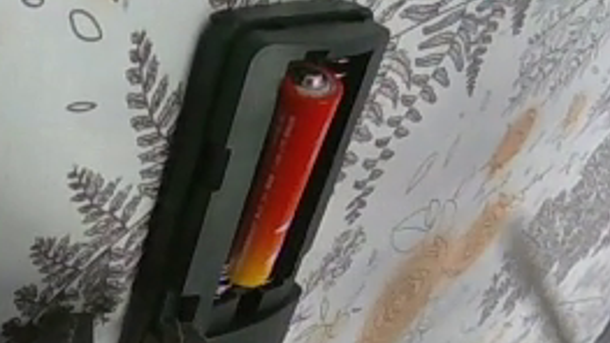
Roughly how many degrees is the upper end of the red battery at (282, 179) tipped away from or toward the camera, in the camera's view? Toward by 33°.
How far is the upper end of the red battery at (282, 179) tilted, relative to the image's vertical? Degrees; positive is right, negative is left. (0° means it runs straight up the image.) 20
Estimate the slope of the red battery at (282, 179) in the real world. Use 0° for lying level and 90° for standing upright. 4°.
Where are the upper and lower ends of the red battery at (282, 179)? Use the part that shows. (322, 66) and (242, 288)
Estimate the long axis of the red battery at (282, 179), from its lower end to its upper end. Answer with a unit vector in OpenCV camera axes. [0.29, -0.80, -0.53]
